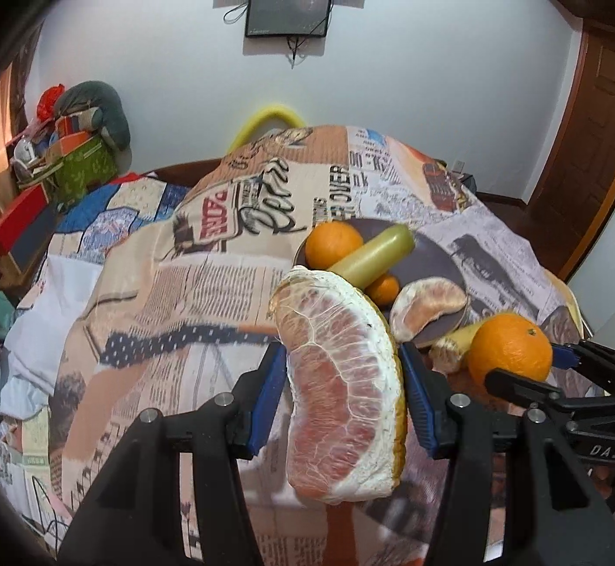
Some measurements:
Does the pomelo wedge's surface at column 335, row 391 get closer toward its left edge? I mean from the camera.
No
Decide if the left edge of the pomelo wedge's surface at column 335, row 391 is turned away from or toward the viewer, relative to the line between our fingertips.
Away
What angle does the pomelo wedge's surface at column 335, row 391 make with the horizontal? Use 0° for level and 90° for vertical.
33 degrees
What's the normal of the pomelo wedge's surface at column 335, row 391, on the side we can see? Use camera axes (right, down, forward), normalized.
[-0.46, -0.44, -0.77]
